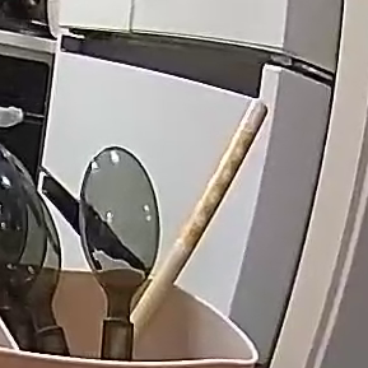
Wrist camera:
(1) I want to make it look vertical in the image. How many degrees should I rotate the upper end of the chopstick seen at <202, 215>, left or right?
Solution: turn it left by 30°
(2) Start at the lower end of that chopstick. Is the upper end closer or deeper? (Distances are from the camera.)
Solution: deeper
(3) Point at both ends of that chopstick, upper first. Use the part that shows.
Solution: <264, 102> and <133, 327>
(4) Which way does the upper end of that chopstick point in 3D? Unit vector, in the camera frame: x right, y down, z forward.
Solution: x=0.49, y=-0.75, z=0.45
